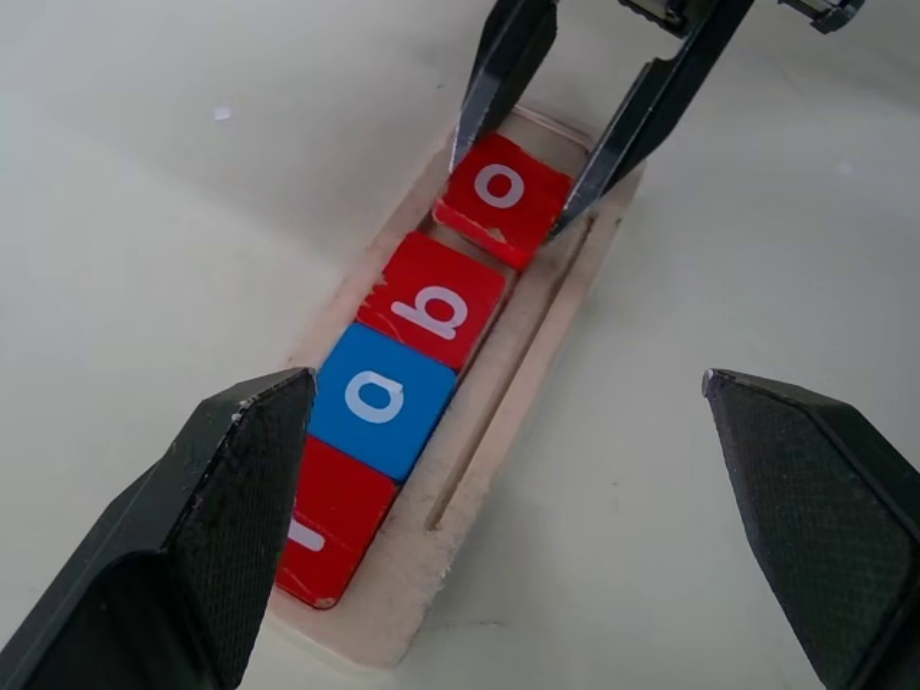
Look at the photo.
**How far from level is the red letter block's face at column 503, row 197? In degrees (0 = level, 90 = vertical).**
5 deg.

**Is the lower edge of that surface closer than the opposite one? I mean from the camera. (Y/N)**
Y

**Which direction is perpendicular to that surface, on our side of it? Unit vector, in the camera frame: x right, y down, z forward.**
x=0.08, y=-0.31, z=-0.95

